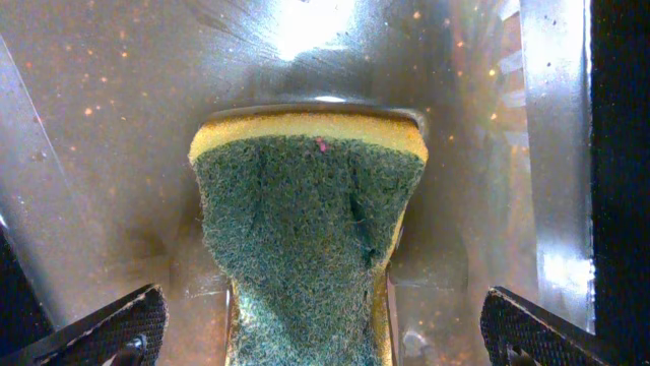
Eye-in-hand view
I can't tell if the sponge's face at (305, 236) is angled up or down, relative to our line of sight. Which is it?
down
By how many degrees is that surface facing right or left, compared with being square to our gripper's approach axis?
2° left
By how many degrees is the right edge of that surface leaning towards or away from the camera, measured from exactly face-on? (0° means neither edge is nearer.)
6° towards
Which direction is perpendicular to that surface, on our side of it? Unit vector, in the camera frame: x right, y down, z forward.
x=-0.04, y=0.25, z=-0.97
